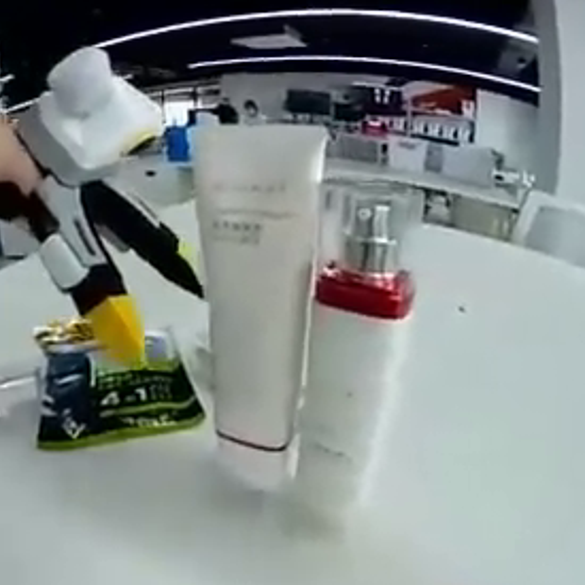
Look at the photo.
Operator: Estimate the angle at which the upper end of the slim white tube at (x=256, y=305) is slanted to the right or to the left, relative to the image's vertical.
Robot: 0 degrees.
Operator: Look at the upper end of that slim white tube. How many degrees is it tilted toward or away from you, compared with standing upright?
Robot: Away by 4 degrees.
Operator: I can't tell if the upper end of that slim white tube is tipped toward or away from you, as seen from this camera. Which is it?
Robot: Toward.
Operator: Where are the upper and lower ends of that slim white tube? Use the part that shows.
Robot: (x=252, y=125) and (x=253, y=487)
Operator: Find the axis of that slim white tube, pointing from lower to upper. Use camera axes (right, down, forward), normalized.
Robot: x=0.04, y=-0.96, z=-0.28
